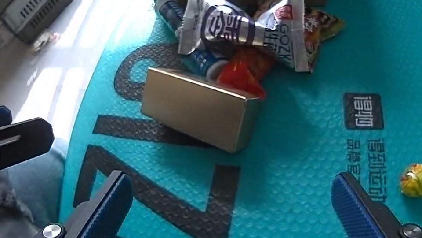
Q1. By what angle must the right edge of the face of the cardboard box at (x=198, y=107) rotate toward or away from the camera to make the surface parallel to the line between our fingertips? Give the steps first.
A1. Normal (right, down, forward): (-0.48, 0.15, -0.87)
Line between the fingertips: (1.00, 0.01, -0.08)
Result: Turn it 24 degrees away from the camera

